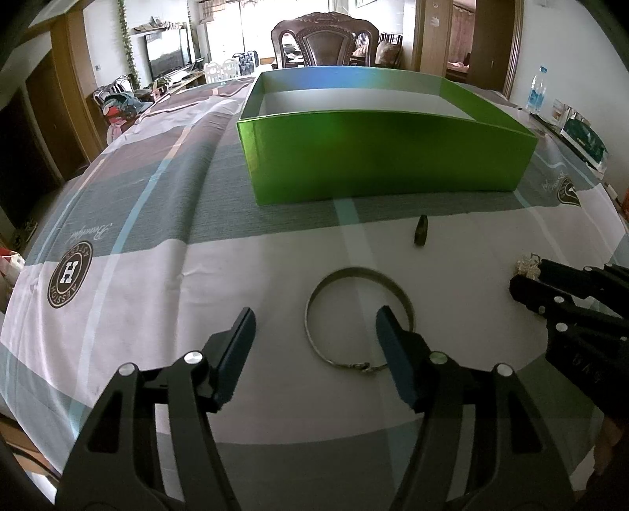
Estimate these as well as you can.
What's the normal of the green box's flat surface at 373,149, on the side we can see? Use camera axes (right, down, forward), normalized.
[0.12, 0.81, -0.58]
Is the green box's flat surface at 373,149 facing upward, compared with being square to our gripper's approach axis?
nope
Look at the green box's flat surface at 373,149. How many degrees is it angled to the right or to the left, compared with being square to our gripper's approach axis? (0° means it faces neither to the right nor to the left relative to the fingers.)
9 degrees right
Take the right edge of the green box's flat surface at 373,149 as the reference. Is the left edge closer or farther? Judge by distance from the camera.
closer
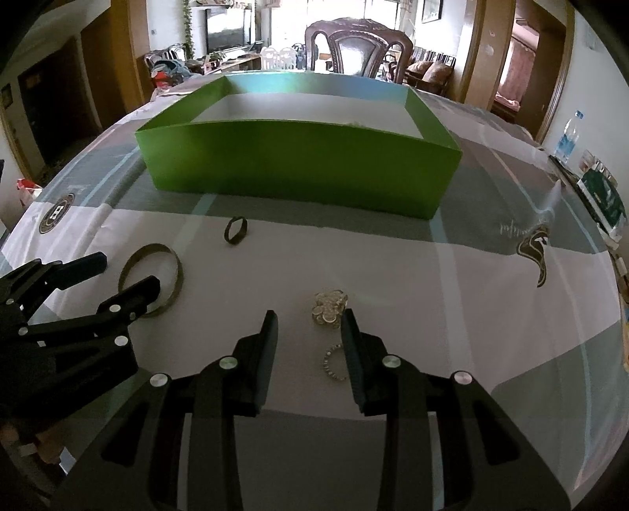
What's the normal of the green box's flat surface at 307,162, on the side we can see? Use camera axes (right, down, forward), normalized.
[-0.13, 0.80, -0.58]
